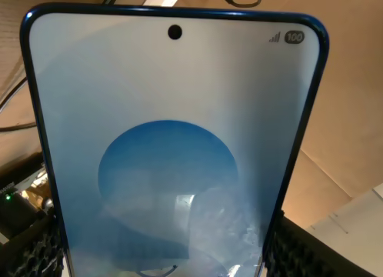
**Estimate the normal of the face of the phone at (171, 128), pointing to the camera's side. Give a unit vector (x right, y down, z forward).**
[0.08, 0.39, -0.92]

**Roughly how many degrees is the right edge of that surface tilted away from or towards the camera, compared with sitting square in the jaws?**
0°.

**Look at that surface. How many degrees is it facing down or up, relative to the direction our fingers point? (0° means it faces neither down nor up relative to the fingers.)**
Up by 3°.

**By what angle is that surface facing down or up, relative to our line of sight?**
Down by 21°.

